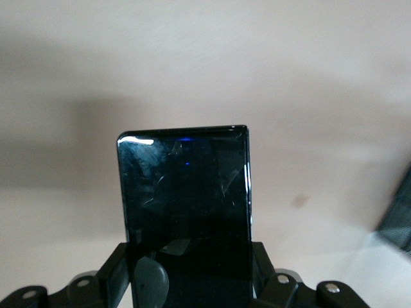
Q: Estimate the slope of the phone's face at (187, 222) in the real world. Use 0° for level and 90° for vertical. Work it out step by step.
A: Normal (right, down, forward): (0.04, 0.09, -1.00)
Up: (0.38, 0.37, -0.85)
Result: 27°
